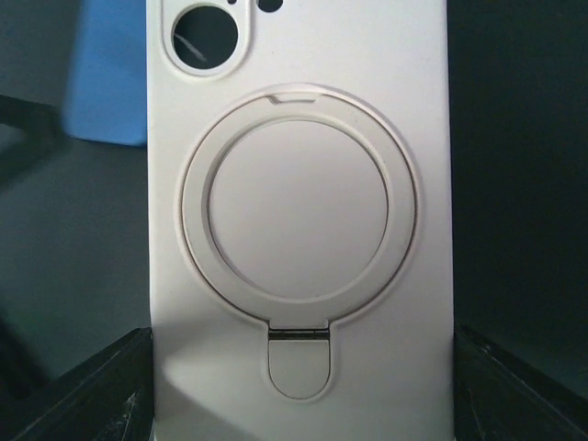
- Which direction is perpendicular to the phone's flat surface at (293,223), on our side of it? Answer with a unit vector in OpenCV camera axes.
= (0.01, -0.02, -1.00)
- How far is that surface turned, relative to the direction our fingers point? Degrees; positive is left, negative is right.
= -1
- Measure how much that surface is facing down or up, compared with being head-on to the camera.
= 0 degrees.
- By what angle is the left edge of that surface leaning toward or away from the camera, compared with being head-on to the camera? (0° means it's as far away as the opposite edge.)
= 0 degrees.
